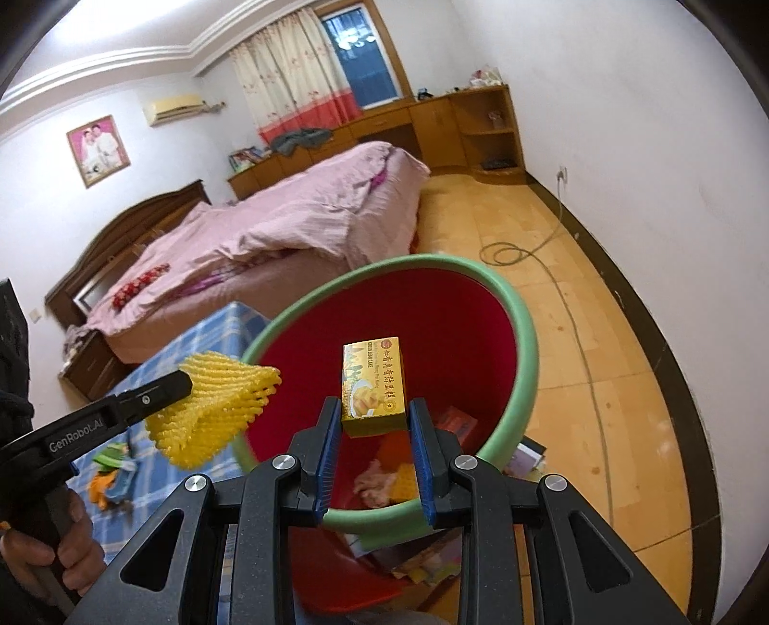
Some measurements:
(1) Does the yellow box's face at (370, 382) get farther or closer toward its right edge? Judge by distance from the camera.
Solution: Closer
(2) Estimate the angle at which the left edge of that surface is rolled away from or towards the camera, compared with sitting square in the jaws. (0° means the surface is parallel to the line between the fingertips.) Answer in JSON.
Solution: {"direction": "away", "degrees": 10}
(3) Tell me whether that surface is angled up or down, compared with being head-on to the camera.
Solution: Up
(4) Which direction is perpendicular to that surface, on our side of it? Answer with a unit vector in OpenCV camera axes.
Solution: (-0.16, -0.72, -0.68)
